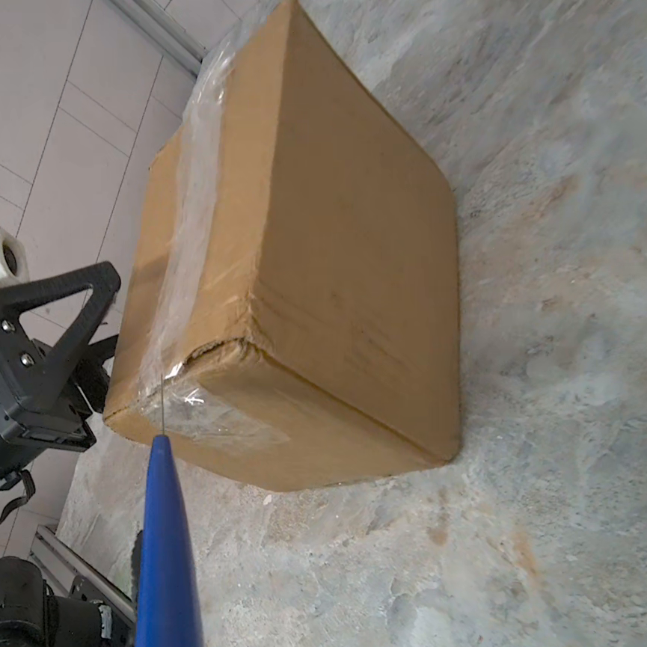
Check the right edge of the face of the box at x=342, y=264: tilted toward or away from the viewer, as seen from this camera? Away from the viewer.
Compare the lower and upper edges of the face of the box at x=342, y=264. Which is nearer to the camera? The lower edge.
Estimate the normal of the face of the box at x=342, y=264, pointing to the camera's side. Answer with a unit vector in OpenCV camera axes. [0.75, -0.31, -0.58]
